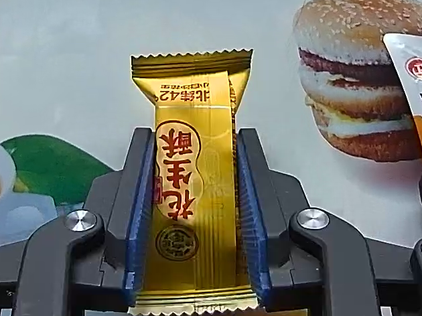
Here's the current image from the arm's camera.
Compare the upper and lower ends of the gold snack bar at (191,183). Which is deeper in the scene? the upper end
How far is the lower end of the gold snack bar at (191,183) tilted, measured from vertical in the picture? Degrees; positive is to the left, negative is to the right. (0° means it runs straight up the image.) -1
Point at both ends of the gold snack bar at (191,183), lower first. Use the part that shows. (193,315) and (190,50)
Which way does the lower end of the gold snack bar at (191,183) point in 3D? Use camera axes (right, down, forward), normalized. x=0.03, y=0.98, z=-0.19
